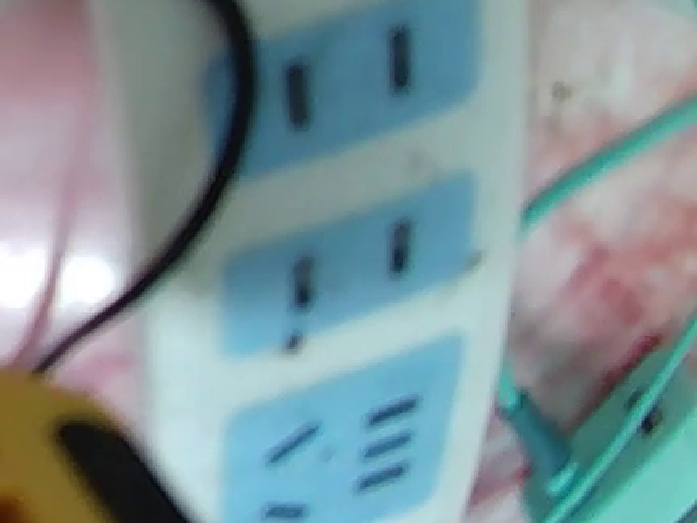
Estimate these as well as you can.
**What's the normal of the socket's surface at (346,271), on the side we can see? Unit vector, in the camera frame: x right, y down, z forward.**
(0.29, 0.52, -0.80)

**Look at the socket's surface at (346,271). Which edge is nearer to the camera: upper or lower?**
The upper edge

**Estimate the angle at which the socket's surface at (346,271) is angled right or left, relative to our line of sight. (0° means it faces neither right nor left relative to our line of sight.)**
Right by 20°

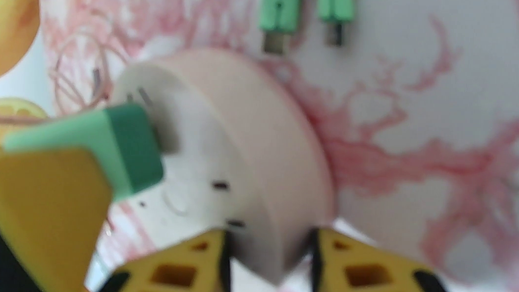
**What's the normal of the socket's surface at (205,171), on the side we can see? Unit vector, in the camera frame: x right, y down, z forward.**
(-0.61, 0.37, -0.70)

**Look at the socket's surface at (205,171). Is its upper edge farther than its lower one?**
No

